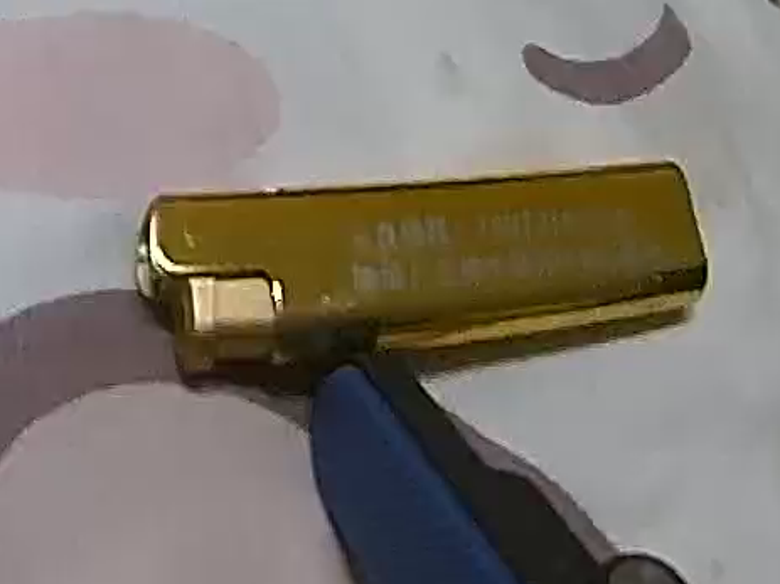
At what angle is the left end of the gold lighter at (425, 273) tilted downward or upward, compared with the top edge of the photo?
Downward by 6°.
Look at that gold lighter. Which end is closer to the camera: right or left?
The left end.
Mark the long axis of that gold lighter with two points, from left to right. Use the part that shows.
(137, 297) and (706, 234)
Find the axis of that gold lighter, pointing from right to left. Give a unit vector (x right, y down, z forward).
x=-0.90, y=0.07, z=-0.43
